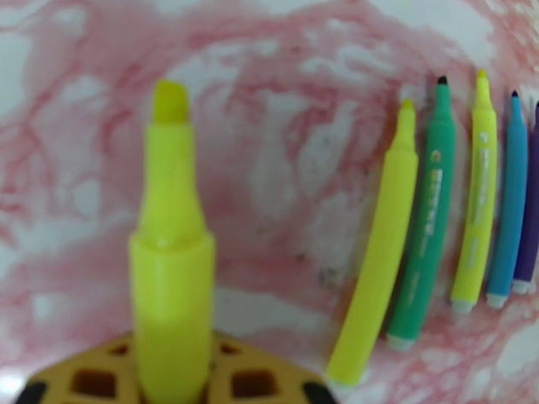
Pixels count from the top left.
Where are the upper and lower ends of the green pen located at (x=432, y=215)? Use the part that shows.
(x=441, y=76) and (x=396, y=349)
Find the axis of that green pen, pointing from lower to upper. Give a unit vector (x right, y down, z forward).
[0.24, -0.97, 0.10]
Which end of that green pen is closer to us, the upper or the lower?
Lower
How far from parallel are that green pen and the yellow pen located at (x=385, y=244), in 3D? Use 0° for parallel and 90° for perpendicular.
1 deg
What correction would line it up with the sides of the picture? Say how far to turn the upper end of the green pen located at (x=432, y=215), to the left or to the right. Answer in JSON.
{"turn": "left", "degrees": 9}
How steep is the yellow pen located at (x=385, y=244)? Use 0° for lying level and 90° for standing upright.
0 deg
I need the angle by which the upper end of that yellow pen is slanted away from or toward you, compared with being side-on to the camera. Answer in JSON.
{"direction": "away", "degrees": 4}
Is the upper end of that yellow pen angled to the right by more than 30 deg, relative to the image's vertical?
No
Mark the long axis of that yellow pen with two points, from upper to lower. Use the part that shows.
(x=407, y=100) and (x=338, y=382)
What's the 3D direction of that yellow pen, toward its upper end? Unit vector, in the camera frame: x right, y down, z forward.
[0.25, -0.96, 0.10]
